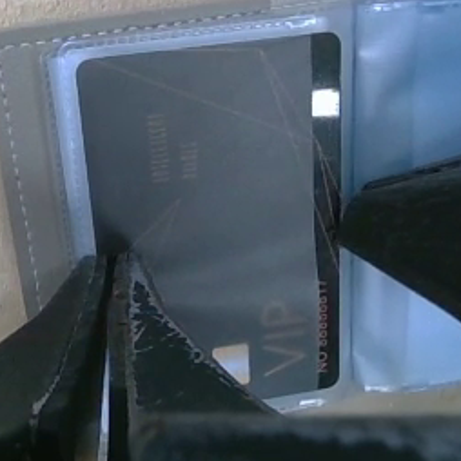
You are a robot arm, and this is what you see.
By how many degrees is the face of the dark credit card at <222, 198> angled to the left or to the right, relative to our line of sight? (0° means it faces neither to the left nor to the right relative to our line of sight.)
To the right by 17 deg

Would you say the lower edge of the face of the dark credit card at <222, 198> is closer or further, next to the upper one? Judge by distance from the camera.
Further

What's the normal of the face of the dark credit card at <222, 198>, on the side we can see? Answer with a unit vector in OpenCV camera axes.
x=0.28, y=0.34, z=-0.90

